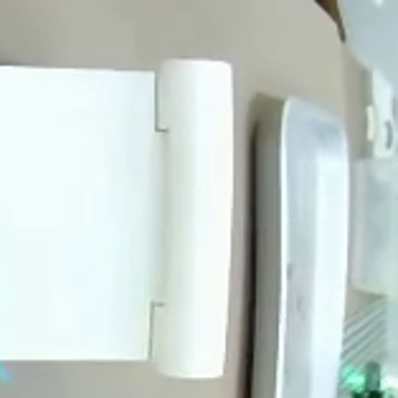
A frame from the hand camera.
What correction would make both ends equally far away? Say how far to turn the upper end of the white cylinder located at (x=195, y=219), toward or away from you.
Turn it 2 degrees away from me.
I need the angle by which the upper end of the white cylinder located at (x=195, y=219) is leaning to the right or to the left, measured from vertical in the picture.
2 degrees to the right.
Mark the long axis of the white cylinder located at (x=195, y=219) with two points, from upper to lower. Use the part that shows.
(x=197, y=61) and (x=185, y=377)
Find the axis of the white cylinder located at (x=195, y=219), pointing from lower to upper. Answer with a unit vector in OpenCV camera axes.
[0.05, -1.00, -0.01]
